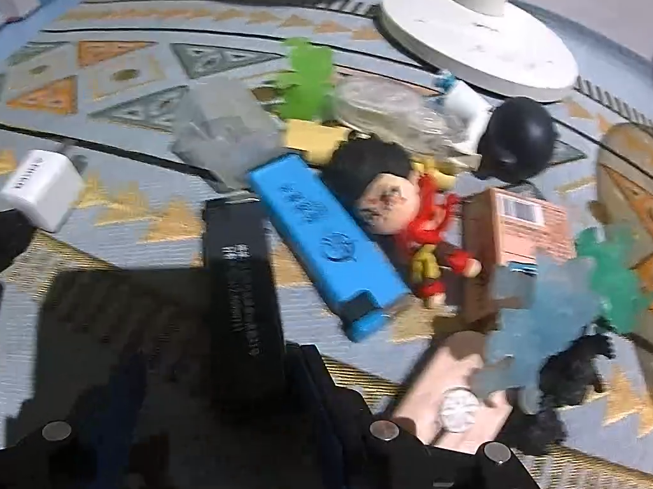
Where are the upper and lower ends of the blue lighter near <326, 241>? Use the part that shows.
<264, 159> and <385, 325>

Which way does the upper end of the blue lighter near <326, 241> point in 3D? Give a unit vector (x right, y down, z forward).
[-0.54, -0.73, 0.41]

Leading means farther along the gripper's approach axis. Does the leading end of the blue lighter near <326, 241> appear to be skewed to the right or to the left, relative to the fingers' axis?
to the left

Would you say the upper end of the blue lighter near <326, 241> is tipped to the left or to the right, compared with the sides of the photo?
to the left

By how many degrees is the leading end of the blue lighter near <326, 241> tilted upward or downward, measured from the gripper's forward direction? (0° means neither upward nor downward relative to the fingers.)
40° upward

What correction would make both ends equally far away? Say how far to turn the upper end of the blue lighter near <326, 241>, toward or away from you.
turn it 27° toward me

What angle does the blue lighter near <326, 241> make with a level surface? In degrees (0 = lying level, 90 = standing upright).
0°

